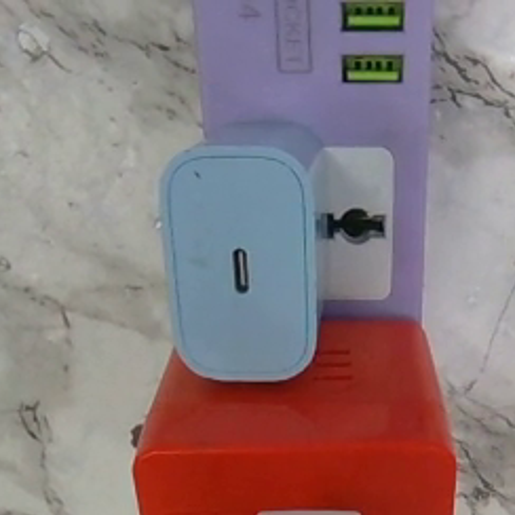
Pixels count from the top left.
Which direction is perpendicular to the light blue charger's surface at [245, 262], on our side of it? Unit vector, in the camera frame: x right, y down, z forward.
(-0.12, 0.22, -0.97)

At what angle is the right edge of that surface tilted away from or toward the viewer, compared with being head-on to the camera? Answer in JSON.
{"direction": "toward", "degrees": 8}

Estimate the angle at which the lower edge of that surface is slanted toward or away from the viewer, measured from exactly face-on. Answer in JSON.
{"direction": "away", "degrees": 13}

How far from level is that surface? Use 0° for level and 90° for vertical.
3°.

